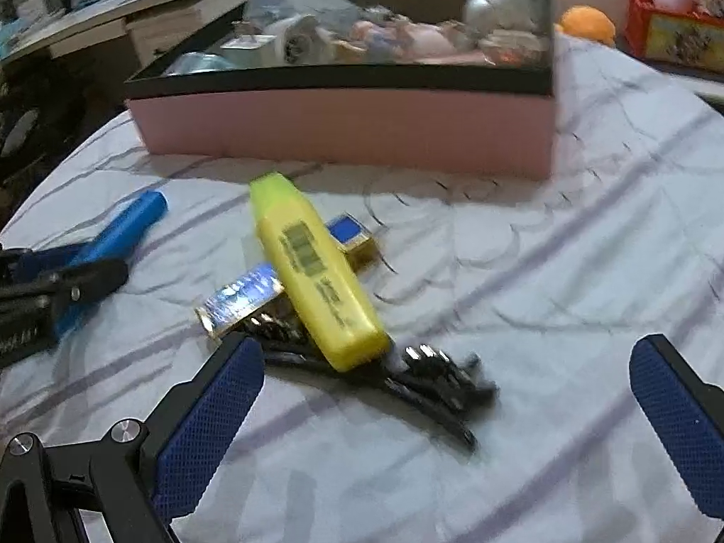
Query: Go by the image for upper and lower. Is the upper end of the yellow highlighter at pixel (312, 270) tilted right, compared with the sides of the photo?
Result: No
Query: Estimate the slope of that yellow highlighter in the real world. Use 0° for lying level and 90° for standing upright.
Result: 2 degrees
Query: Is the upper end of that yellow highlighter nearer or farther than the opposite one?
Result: Farther
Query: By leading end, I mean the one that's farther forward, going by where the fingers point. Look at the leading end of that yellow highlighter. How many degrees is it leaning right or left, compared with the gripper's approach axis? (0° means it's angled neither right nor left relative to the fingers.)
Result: 36 degrees left
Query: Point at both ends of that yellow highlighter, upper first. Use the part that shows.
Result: (264, 174) and (366, 363)
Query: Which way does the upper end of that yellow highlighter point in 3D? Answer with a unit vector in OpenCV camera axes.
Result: [-0.43, -0.65, 0.63]
